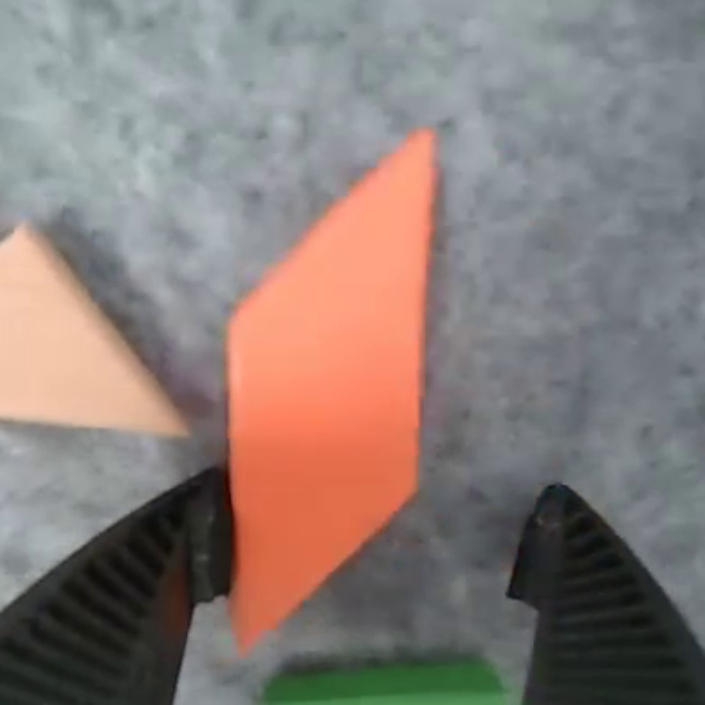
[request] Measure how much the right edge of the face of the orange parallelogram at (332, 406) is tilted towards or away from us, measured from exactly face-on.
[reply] Away from us by 5°
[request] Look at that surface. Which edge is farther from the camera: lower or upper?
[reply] The lower edge
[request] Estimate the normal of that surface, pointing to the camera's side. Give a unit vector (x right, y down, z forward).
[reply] x=0.10, y=0.22, z=-0.97
